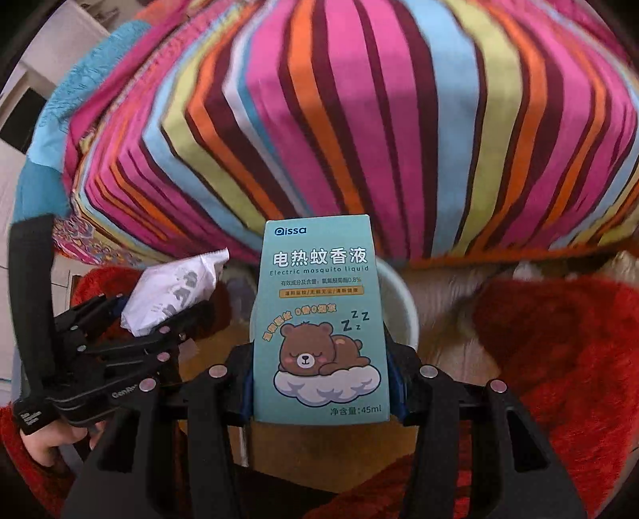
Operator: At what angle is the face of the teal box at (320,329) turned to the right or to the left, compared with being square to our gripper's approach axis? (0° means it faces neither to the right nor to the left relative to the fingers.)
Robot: to the left by 6 deg
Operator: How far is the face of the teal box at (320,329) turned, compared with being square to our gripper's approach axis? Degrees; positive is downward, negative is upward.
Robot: -43
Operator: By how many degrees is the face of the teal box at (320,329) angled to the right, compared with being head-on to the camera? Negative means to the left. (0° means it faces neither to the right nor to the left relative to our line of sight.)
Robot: -5
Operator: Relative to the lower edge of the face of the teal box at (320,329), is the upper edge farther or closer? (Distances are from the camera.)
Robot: farther
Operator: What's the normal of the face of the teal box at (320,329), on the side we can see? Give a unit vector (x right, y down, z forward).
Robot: (-0.09, -0.48, -0.87)
